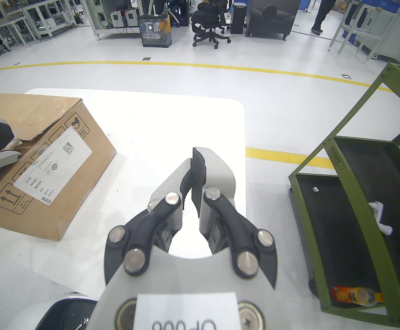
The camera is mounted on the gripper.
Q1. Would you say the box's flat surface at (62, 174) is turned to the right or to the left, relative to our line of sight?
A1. to the right

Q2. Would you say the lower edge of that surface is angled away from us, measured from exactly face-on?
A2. yes

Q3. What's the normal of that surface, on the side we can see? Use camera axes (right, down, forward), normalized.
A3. [0.98, 0.17, -0.13]

